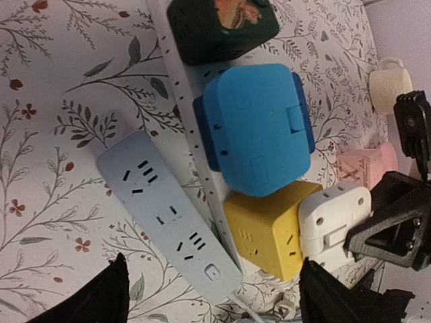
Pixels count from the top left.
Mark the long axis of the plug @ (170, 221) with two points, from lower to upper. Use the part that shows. (228, 296) and (119, 141)
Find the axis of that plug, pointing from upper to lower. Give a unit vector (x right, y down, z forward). [0.45, 0.84, 0.29]
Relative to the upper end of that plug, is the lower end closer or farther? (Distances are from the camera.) Farther.
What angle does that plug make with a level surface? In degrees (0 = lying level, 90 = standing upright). 0°.
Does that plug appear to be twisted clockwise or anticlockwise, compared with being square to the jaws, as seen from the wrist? Anticlockwise.
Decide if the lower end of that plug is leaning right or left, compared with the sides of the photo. Right.
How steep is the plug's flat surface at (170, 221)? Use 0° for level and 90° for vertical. 4°.
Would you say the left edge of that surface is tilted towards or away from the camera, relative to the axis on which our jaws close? Towards.
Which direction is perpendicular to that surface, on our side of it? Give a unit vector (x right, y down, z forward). [0.44, 0.06, -0.89]
